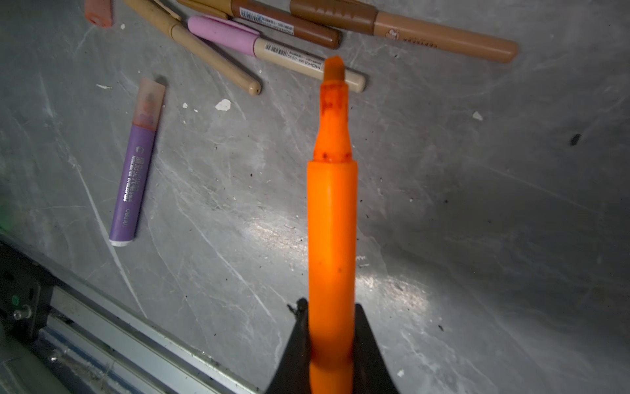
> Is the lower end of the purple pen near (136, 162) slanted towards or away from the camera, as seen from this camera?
away
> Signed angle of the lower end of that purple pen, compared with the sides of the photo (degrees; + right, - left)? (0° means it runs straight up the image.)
-11
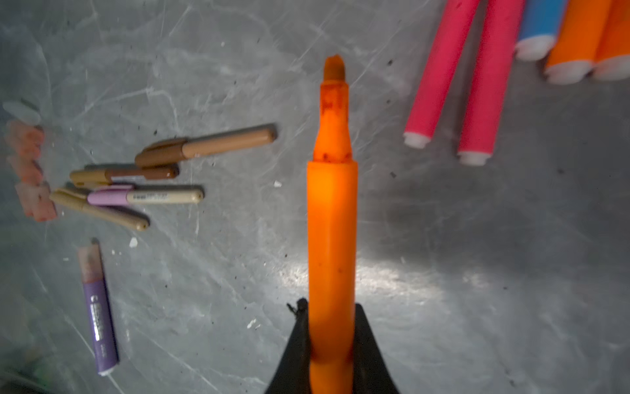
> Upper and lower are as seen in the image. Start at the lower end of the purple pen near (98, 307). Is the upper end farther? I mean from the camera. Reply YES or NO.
NO
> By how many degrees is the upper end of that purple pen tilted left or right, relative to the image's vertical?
left by 11°
